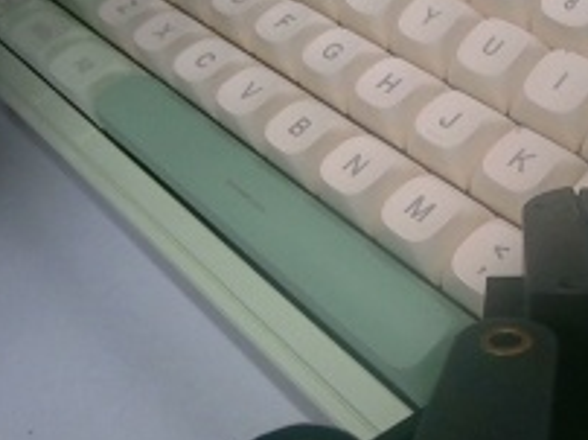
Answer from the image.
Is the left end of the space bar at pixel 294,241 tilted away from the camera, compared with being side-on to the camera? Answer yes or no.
Yes
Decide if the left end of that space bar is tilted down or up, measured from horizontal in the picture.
Up
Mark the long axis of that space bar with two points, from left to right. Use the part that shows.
109,86 and 450,371
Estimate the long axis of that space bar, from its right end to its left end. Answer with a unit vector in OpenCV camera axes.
[-0.57, -0.49, 0.67]
